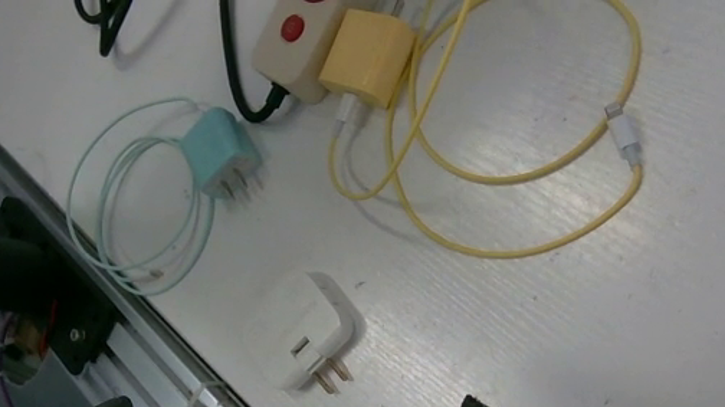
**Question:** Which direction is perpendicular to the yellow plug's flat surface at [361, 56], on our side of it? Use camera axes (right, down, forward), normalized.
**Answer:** (-0.49, -0.24, -0.84)

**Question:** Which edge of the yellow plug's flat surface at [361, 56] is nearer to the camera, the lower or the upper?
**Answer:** Lower.

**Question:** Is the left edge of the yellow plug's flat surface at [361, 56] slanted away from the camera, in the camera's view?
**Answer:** Yes.

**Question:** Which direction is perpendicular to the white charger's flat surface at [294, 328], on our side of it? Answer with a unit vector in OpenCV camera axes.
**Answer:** (-0.46, -0.25, -0.85)

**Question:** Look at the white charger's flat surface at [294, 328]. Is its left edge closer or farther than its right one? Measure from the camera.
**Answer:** Farther.

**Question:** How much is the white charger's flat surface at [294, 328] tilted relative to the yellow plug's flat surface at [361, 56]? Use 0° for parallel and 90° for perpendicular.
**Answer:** 2°.

